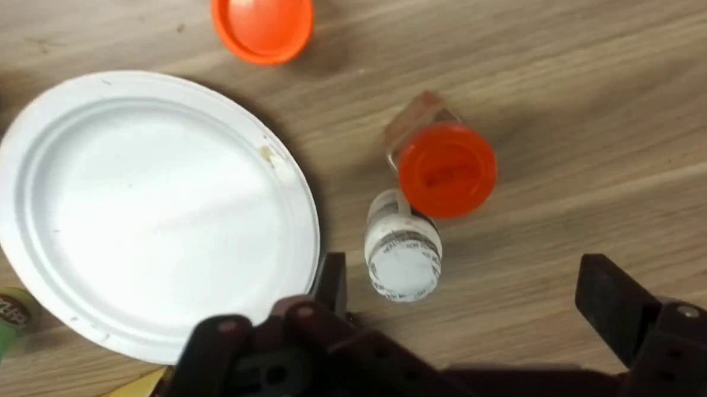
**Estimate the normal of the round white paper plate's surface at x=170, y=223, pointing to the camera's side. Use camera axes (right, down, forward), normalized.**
x=-0.05, y=0.34, z=-0.94

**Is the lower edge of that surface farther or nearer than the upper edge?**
farther

